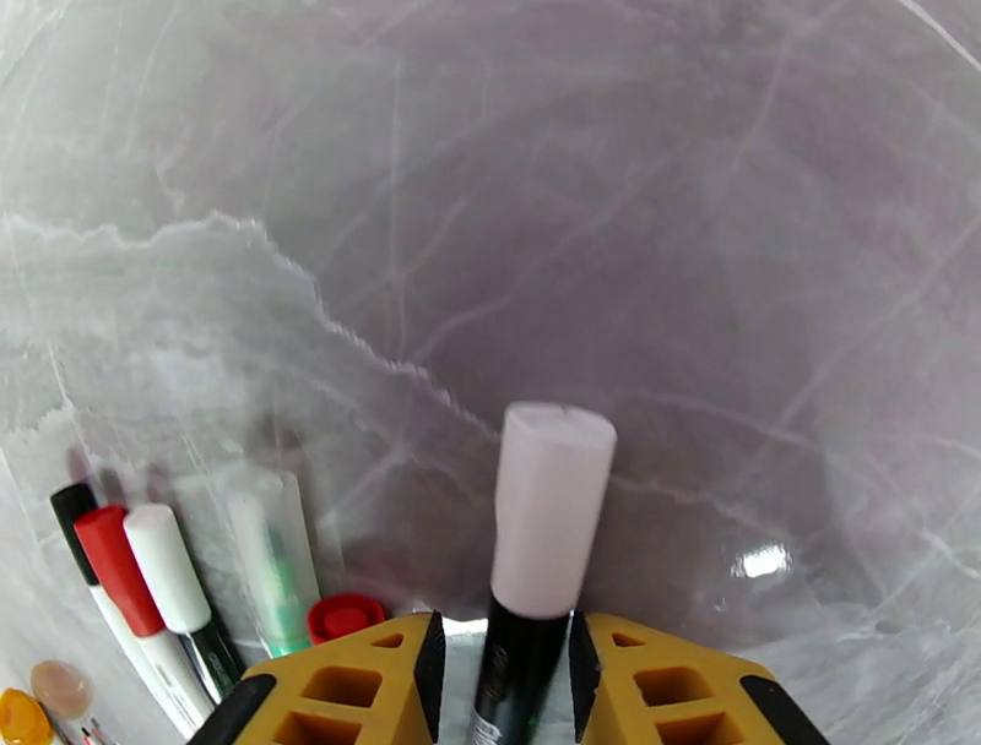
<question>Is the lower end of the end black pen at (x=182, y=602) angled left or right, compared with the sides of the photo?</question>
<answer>Right.</answer>
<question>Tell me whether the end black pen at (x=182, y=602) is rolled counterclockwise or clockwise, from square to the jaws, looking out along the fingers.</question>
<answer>Counterclockwise.</answer>
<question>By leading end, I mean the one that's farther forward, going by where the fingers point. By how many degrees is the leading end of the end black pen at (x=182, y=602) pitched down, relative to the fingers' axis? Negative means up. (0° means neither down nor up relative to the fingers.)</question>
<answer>-75</answer>
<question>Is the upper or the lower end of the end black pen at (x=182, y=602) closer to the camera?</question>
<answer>The upper end.</answer>
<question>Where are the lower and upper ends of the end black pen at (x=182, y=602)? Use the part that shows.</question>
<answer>(x=235, y=694) and (x=140, y=506)</answer>
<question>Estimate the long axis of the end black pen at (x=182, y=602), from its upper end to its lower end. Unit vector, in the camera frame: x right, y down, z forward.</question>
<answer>(0.16, 0.97, 0.20)</answer>
